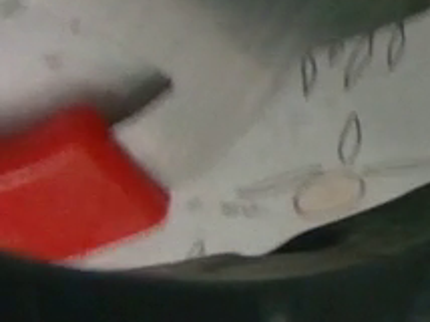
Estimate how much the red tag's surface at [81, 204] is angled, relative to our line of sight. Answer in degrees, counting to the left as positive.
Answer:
-4
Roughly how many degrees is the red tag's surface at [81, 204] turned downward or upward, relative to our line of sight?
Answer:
Down by 47°
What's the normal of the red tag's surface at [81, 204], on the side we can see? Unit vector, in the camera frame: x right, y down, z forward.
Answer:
x=0.11, y=0.71, z=-0.69
